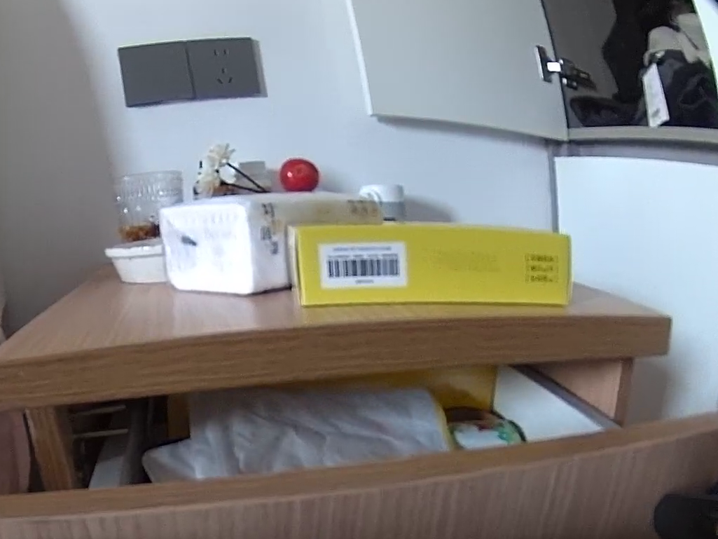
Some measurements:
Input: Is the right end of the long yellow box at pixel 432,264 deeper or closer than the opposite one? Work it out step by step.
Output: Ends: right 571,271; left 291,268
Axis, left to right (right, down, forward): [0.98, -0.05, 0.19]
Result: deeper
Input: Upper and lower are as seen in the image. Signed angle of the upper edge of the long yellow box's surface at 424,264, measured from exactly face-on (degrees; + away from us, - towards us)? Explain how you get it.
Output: Normal (right, down, forward): [0.19, 0.07, -0.98]
Result: -4
